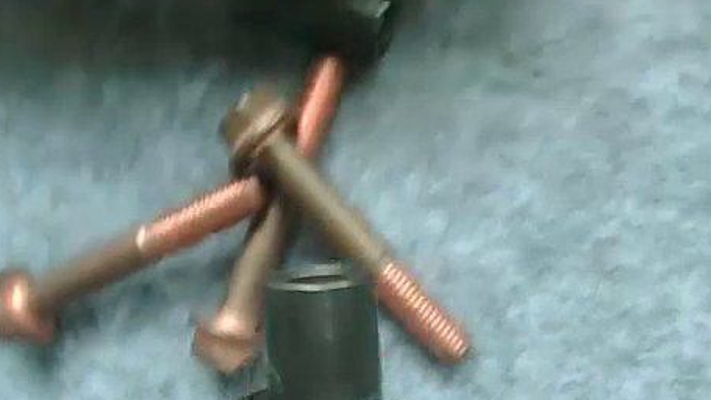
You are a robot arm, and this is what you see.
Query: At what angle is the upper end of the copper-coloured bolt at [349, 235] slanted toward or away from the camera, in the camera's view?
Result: Toward the camera by 5 deg.
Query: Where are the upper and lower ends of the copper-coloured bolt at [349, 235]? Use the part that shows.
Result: [233, 108] and [462, 358]
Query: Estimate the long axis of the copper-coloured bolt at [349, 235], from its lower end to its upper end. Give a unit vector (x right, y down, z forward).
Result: x=-0.67, y=-0.74, z=-0.05
